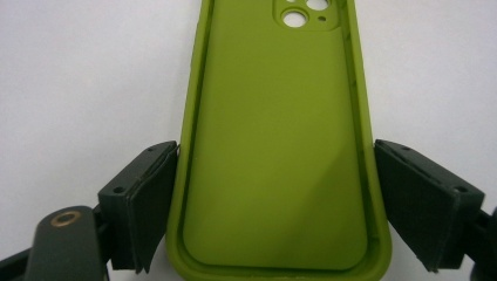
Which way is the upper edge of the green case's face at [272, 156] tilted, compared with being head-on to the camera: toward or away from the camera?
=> Away from the camera.
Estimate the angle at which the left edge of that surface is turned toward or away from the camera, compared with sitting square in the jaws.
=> 0 deg.
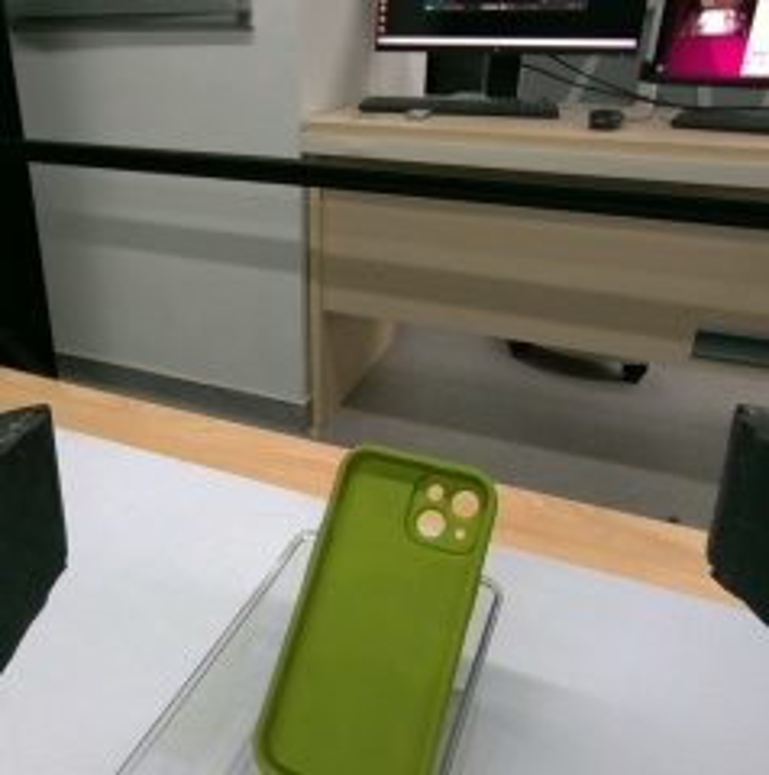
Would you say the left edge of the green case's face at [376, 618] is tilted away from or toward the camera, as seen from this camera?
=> Away from the camera.
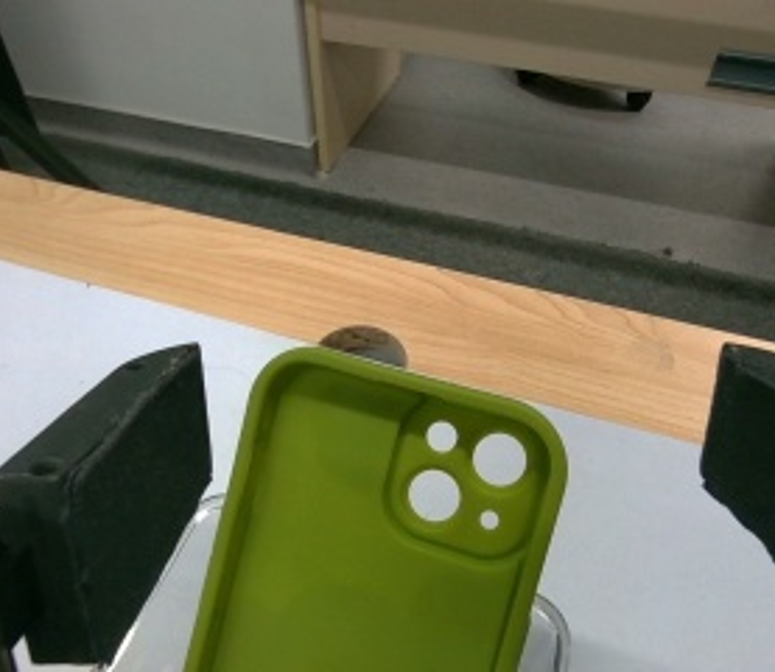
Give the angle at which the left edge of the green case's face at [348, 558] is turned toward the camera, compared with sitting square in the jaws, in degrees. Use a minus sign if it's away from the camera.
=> -8
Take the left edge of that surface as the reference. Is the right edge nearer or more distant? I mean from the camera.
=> Nearer.
